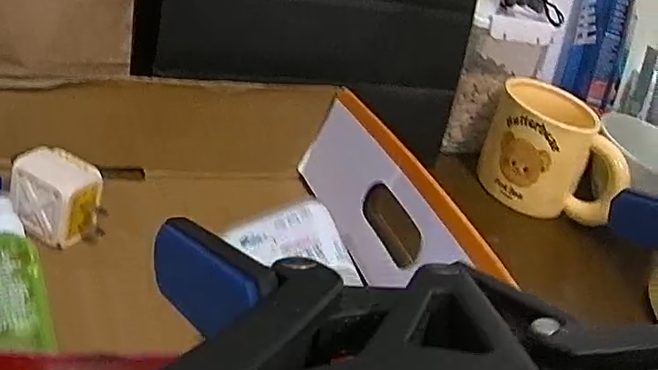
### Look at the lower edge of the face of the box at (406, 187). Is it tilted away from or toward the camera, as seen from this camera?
Toward.

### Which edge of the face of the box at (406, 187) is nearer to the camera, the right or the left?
Right.

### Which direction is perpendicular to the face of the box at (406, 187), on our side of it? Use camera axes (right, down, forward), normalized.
(-0.78, -0.21, -0.59)

